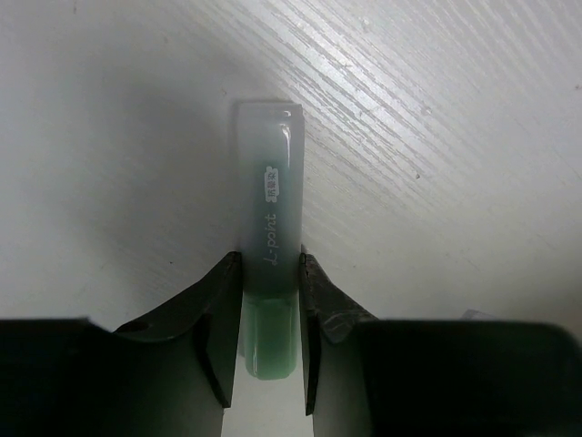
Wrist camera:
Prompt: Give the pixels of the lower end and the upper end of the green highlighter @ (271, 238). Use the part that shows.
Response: (270, 379) and (273, 102)

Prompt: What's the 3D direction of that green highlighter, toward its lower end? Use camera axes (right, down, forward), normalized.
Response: x=-0.03, y=0.95, z=0.31

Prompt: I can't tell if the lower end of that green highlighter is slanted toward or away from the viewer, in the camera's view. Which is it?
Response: Away from the viewer.

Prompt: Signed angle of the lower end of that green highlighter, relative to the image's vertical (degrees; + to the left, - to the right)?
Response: 1

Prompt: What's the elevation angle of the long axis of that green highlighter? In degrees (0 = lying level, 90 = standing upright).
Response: 3°.

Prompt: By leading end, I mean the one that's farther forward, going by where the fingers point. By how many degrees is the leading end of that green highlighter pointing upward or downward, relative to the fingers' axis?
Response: 58° upward.

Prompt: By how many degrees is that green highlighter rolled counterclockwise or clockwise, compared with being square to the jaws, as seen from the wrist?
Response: 2° clockwise.

